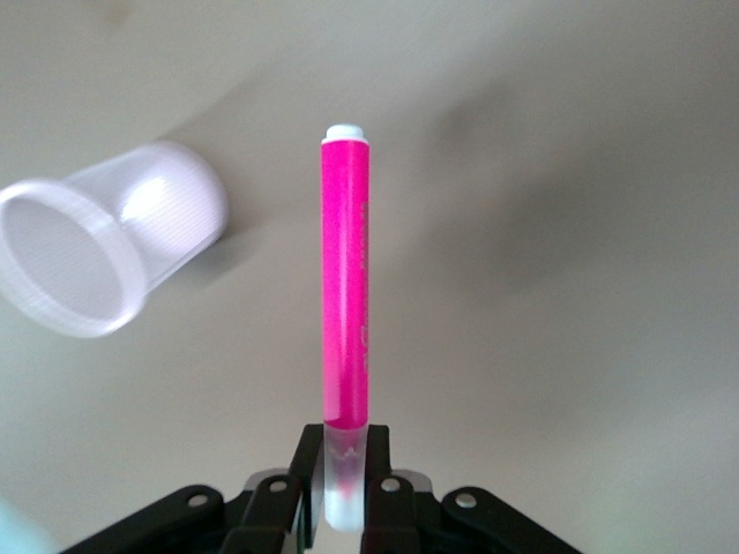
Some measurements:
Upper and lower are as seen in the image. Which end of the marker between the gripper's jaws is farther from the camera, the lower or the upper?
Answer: the lower end
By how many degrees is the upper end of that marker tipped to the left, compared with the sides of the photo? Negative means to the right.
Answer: -1
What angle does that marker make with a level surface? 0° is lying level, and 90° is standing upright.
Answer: 24 deg
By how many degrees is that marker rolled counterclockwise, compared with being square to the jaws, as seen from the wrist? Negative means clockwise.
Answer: -3
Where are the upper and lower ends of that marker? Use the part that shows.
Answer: column 348, row 125 and column 342, row 530
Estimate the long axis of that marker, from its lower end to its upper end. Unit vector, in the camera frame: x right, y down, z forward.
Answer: (0.02, -0.99, -0.13)
